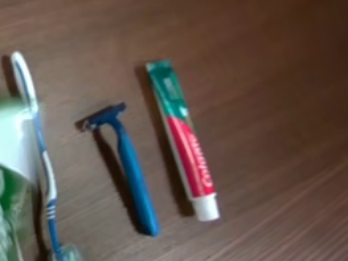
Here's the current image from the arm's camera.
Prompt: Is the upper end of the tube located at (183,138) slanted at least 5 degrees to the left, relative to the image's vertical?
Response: Yes.

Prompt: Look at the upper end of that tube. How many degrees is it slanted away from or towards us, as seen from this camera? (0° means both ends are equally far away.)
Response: 3 degrees towards us.

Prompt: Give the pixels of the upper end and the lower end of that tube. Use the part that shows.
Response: (157,59) and (210,220)

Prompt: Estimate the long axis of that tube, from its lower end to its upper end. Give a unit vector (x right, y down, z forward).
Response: (-0.29, -0.96, -0.03)

